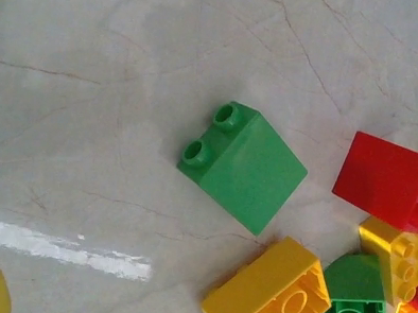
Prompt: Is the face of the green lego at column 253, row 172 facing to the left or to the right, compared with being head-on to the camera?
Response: to the right

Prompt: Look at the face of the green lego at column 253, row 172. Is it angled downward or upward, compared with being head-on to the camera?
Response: downward

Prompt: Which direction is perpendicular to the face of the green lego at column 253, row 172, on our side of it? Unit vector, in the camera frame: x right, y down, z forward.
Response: x=0.51, y=0.33, z=-0.79

